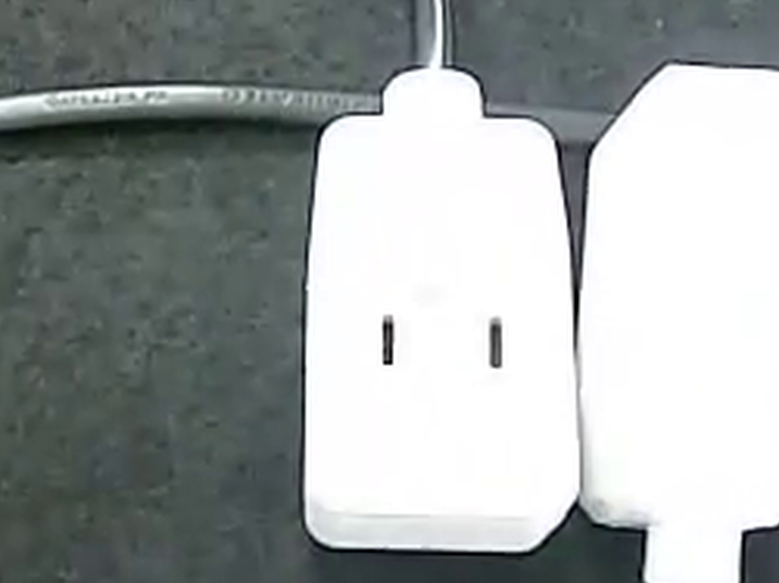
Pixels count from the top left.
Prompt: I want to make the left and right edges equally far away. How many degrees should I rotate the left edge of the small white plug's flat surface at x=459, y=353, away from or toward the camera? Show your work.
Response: Normal (right, down, forward): x=0.07, y=-0.36, z=-0.93
Result: turn it away from the camera by 7 deg

